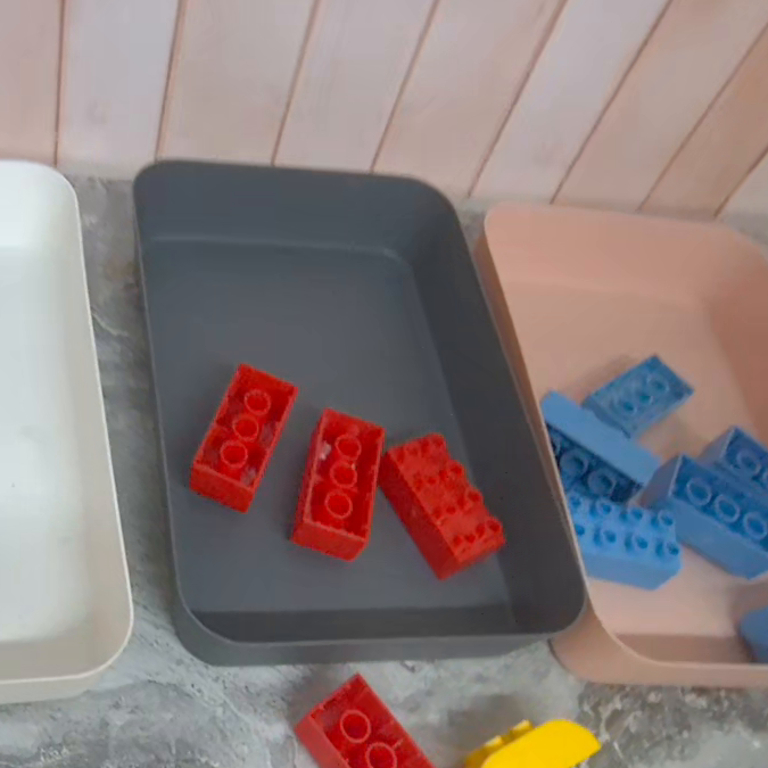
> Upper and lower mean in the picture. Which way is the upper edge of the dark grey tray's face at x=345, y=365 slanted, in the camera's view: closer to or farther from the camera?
farther
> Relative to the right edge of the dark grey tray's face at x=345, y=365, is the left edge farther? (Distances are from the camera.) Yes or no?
no
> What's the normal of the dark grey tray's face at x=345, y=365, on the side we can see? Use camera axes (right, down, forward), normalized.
x=0.38, y=-0.64, z=-0.67
